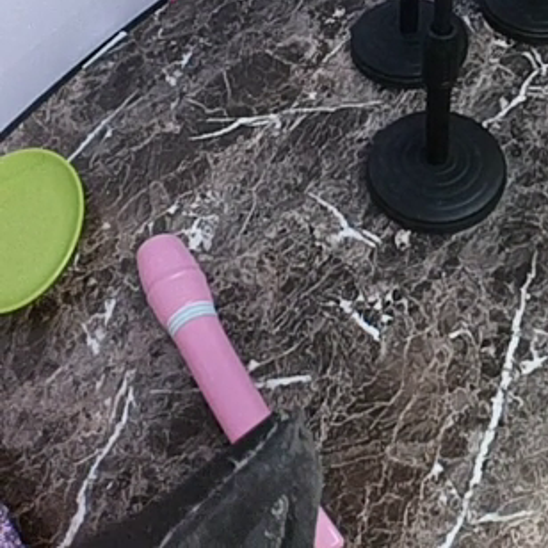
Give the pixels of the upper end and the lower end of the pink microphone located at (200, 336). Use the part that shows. (153, 237) and (253, 432)
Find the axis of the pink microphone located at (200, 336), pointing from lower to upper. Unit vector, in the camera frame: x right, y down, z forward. x=-0.46, y=-0.82, z=0.34
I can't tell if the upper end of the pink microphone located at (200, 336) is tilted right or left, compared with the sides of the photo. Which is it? Left
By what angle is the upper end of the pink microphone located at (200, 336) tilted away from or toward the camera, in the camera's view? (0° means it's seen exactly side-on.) 19 degrees away
